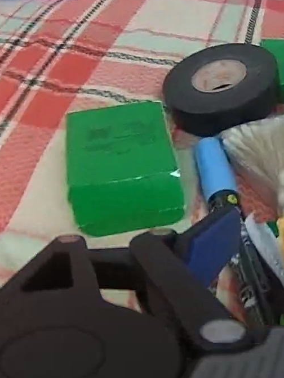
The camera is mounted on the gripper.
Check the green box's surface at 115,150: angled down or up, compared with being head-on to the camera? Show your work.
Normal (right, down, forward): [-0.11, -0.66, -0.75]
Result: Up.
